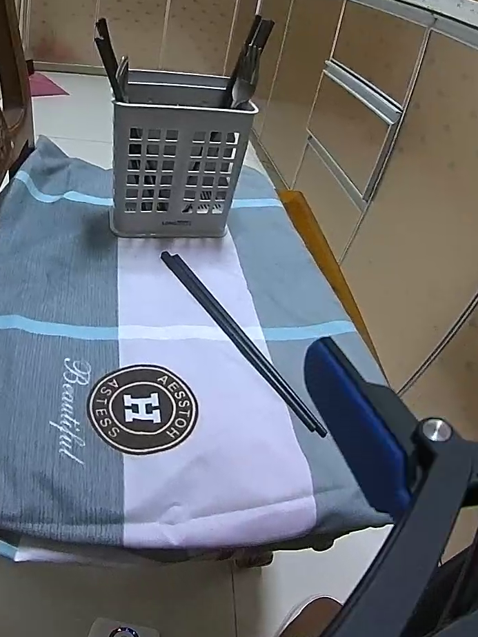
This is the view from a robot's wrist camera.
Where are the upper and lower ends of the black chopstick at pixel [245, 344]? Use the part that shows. [164, 251] and [324, 437]
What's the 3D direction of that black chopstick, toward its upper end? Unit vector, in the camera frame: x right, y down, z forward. x=-0.60, y=-0.67, z=0.43
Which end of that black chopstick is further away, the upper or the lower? upper
